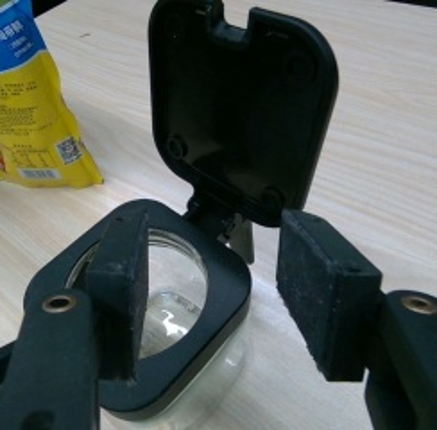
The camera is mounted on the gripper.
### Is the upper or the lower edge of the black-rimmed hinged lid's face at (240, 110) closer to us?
Upper.

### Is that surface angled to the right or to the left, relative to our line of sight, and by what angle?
41 degrees left.

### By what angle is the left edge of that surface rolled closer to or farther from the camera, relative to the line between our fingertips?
46 degrees farther.

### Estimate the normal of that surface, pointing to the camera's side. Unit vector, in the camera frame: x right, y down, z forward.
(-0.66, 0.48, -0.57)

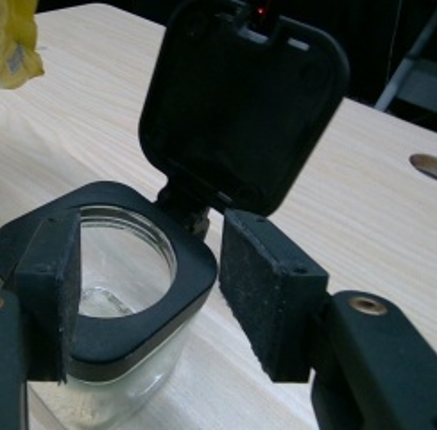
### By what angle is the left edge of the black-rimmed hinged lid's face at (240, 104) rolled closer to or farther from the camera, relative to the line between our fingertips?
46 degrees farther.

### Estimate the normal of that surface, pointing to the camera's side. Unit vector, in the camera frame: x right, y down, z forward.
(-0.53, 0.27, -0.80)

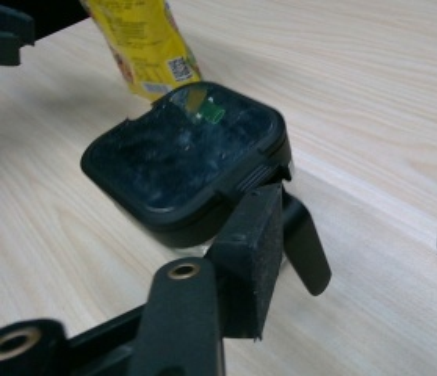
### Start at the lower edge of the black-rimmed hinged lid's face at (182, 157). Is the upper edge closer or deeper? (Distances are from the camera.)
Deeper.

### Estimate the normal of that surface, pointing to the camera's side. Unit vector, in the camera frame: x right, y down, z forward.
(-0.33, -0.62, -0.71)

